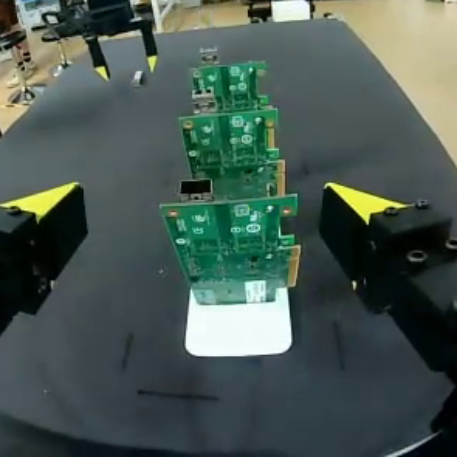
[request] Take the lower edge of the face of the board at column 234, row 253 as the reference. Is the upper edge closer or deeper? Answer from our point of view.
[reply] closer
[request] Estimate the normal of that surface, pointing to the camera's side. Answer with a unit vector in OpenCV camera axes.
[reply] [0.00, 0.80, -0.60]
